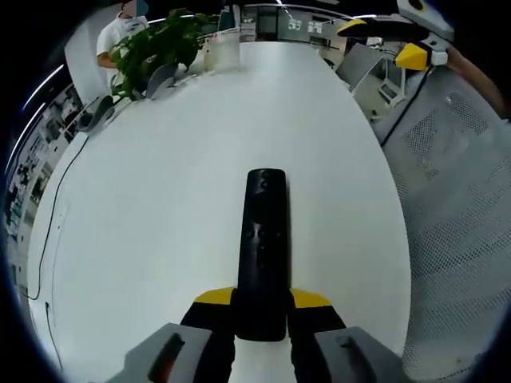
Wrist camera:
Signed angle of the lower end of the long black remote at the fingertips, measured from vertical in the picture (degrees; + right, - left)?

-3

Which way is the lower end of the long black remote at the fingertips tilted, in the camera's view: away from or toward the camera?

Toward

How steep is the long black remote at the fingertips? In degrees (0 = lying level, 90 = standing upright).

0 degrees

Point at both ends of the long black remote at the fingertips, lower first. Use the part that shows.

<258, 341> and <268, 169>

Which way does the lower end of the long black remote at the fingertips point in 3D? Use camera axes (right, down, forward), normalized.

x=-0.08, y=0.84, z=-0.53

